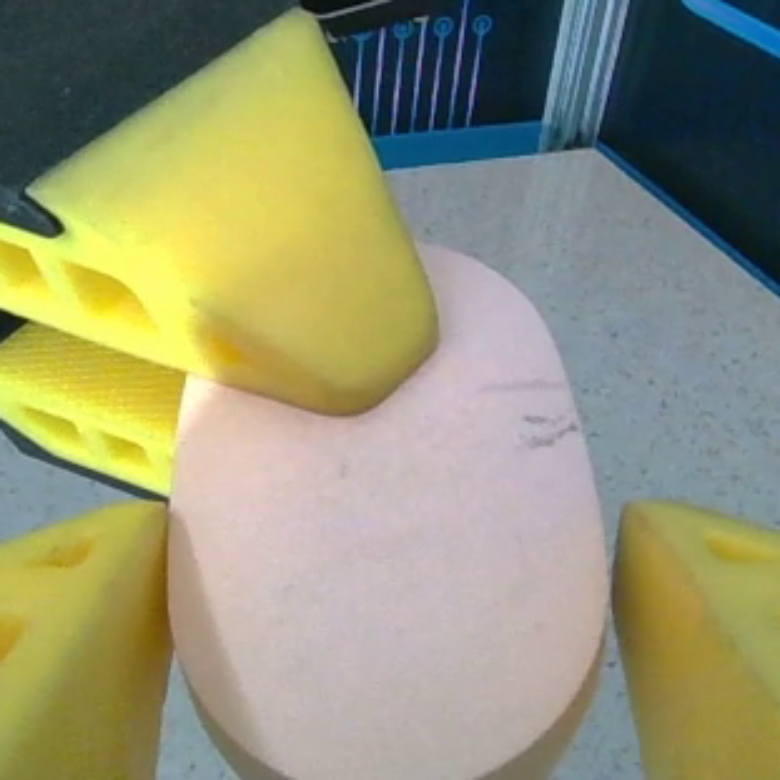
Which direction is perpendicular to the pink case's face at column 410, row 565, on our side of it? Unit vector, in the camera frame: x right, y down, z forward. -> [-0.02, -0.52, -0.85]
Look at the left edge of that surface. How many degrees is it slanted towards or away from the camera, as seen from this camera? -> 0 deg
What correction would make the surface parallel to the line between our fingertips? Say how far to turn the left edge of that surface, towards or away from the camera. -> 0 deg
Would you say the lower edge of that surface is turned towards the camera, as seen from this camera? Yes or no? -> Yes
